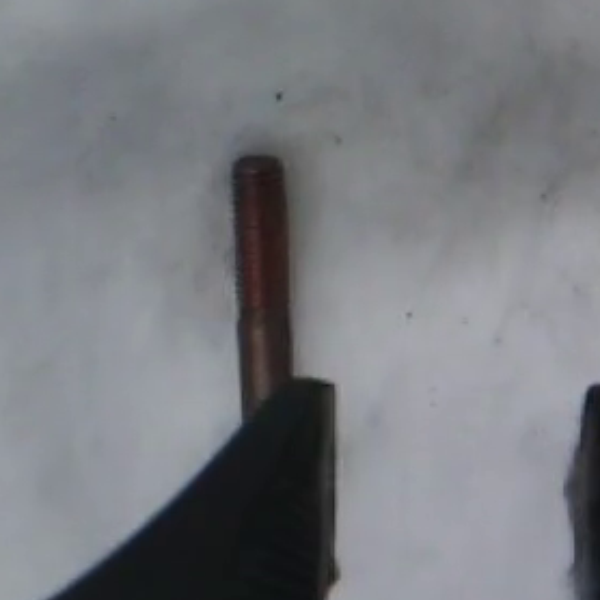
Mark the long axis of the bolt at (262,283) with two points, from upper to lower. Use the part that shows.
(259,154) and (266,416)

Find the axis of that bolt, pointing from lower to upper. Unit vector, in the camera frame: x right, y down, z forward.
(-0.03, -0.95, -0.32)

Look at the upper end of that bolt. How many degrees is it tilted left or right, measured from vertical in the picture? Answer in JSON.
{"direction": "left", "degrees": 2}

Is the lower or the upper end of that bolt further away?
Lower

